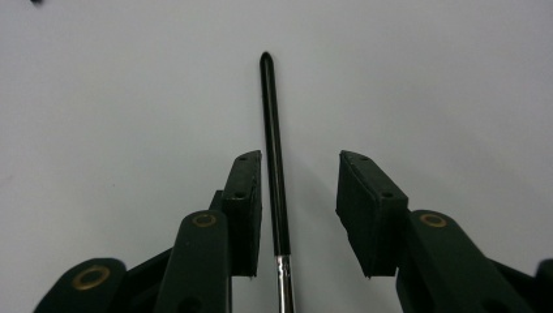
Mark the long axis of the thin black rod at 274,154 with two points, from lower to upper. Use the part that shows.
282,255 and 265,52
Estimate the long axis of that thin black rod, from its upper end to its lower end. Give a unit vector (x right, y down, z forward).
x=0.08, y=0.97, z=-0.24
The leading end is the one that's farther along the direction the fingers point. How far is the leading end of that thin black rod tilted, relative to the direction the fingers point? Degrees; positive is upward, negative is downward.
59
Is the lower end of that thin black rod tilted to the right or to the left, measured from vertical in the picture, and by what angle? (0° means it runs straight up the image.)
right by 5°
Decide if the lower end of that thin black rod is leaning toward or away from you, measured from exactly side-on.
toward
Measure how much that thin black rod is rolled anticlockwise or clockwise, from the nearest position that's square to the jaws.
anticlockwise by 6°
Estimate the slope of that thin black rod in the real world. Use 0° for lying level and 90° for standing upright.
0°
